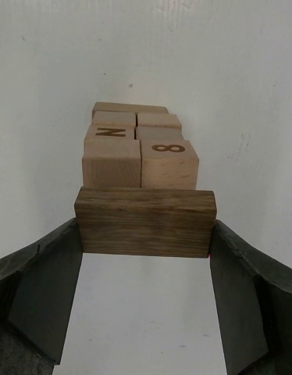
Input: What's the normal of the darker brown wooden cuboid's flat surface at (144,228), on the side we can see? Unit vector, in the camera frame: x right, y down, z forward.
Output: x=-0.03, y=0.52, z=-0.85
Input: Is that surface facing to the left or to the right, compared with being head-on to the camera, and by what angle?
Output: To the left by 3 deg
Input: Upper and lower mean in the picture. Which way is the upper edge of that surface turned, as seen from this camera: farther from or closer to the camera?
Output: Closer to the camera
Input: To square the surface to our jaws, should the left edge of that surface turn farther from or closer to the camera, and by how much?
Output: 0 deg
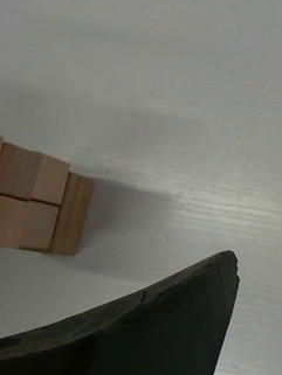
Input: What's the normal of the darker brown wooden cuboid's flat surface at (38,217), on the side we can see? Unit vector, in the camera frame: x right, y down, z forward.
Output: x=0.88, y=0.13, z=-0.45
